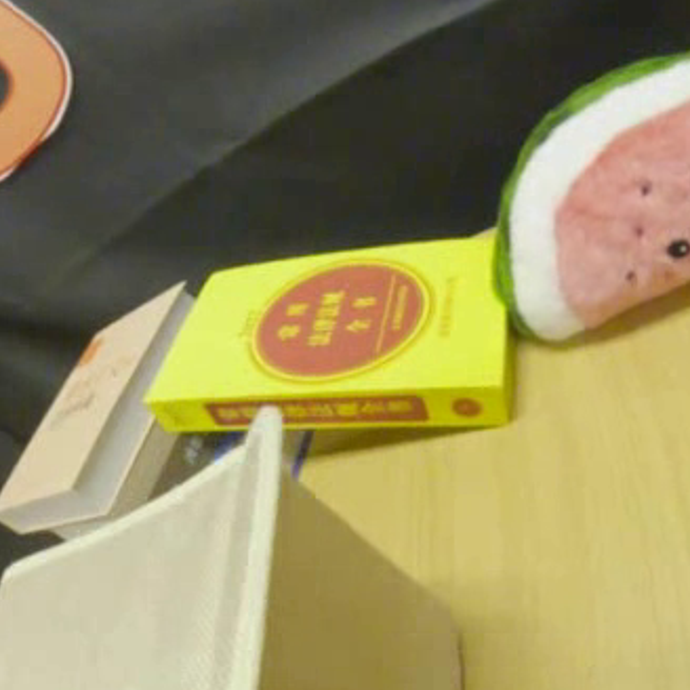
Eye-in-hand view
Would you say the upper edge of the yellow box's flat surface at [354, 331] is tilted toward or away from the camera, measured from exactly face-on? away from the camera
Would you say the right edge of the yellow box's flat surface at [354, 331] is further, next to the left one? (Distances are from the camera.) no
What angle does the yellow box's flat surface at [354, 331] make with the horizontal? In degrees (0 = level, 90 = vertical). 21°
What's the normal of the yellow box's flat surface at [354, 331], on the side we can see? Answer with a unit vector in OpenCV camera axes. x=-0.34, y=-0.66, z=-0.67
